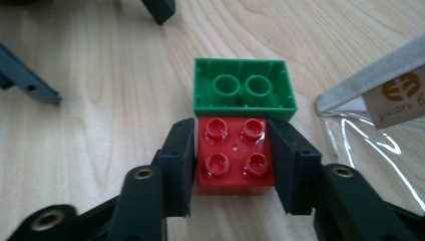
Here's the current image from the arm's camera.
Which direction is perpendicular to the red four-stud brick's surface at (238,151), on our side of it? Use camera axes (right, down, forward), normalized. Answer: x=0.03, y=-0.46, z=-0.88
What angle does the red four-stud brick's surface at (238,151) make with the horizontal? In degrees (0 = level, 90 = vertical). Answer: 2 deg
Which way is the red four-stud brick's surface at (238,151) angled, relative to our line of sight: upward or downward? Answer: Up
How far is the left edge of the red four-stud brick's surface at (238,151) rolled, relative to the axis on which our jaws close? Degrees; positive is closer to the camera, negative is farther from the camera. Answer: 1
